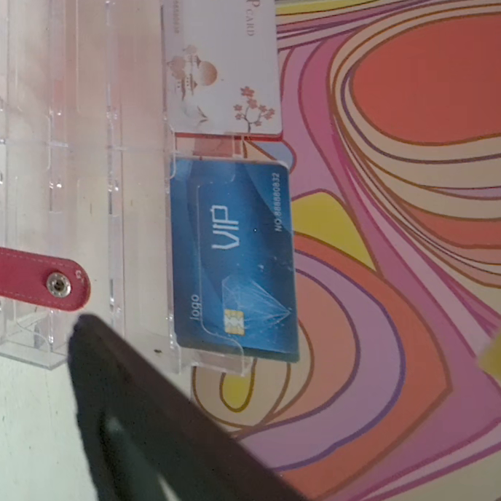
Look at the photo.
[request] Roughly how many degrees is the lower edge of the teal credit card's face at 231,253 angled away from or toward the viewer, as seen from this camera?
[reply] Away from the viewer by 15°
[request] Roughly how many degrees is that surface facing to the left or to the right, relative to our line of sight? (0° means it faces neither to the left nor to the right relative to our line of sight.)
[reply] To the right by 26°
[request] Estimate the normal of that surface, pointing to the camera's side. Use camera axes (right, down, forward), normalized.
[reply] x=0.45, y=0.23, z=-0.86
